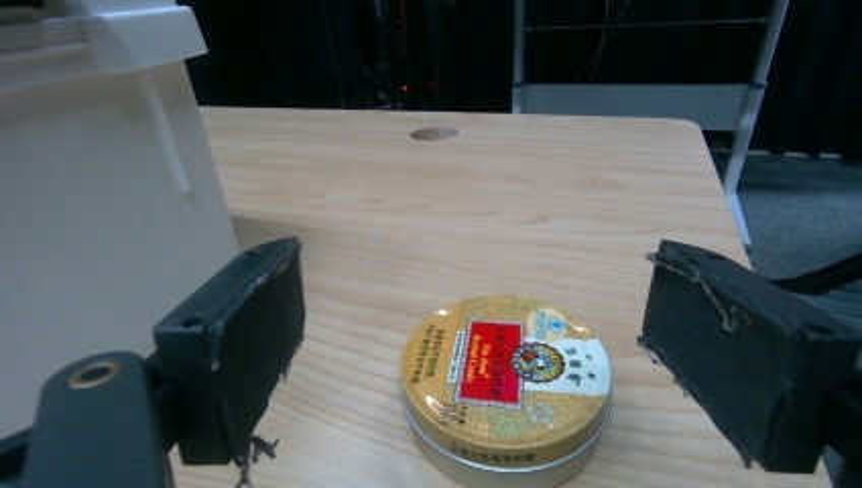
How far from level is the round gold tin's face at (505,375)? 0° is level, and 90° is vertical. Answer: 2 degrees
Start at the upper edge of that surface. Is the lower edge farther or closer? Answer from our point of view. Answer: closer
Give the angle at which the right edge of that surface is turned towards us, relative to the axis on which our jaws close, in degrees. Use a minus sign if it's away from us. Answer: 5
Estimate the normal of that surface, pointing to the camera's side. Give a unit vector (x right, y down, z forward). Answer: [-0.08, -0.85, -0.52]
